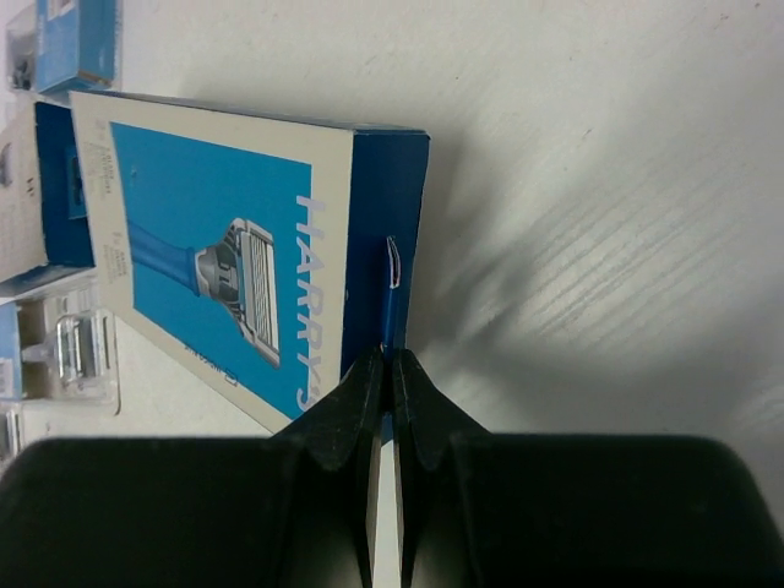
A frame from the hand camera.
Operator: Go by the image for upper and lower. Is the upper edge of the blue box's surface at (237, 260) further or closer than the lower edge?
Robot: Closer
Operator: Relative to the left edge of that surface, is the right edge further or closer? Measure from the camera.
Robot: Closer
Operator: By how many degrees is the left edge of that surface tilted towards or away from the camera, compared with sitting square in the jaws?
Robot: 40° away
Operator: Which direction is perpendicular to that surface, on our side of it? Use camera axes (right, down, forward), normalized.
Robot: [-0.63, 0.24, -0.74]
